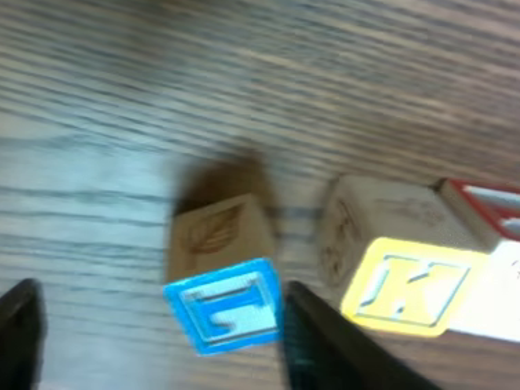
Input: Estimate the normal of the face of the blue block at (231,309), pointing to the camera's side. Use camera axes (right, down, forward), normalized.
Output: (0.12, 0.52, -0.85)
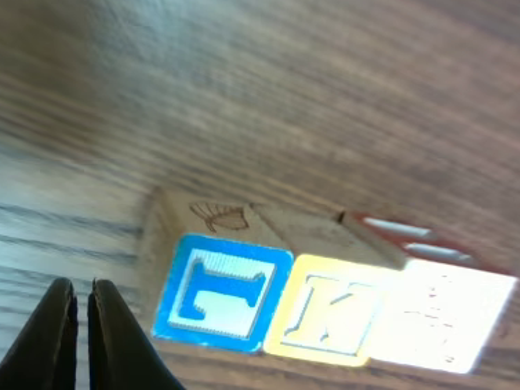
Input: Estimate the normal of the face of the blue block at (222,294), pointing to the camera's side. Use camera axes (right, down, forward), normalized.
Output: (0.37, 0.35, -0.86)
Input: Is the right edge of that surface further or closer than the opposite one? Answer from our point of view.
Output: further
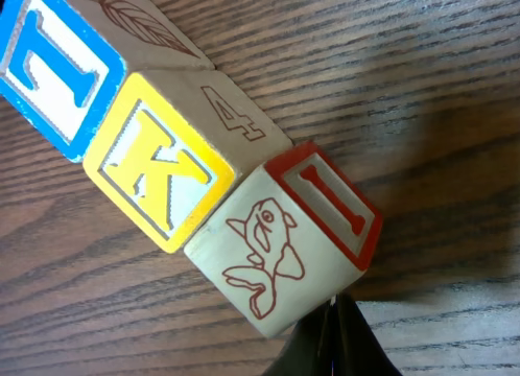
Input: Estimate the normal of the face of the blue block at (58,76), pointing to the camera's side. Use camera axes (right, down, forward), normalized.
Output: (-0.45, 0.23, -0.86)
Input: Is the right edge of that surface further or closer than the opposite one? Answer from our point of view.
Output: closer
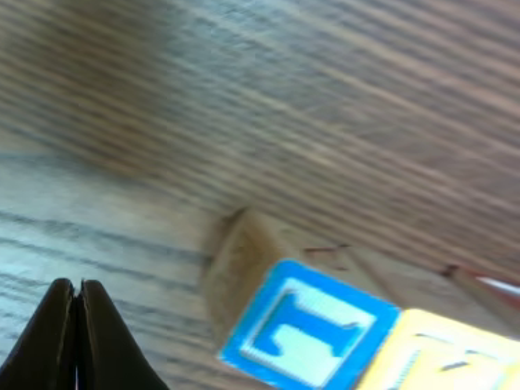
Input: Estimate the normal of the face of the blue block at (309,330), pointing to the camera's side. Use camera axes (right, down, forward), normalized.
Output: (0.21, 0.31, -0.93)
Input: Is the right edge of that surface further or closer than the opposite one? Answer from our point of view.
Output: further
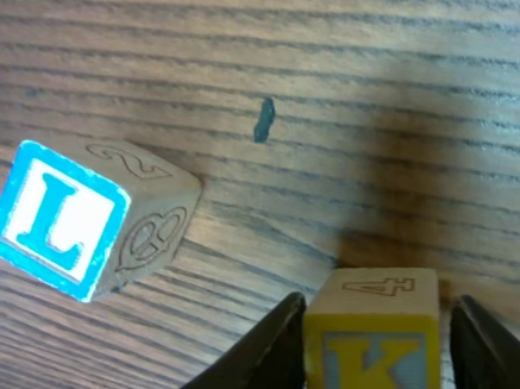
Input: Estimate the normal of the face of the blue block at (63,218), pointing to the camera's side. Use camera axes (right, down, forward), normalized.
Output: (-0.39, 0.11, -0.91)
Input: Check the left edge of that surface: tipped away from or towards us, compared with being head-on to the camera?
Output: away
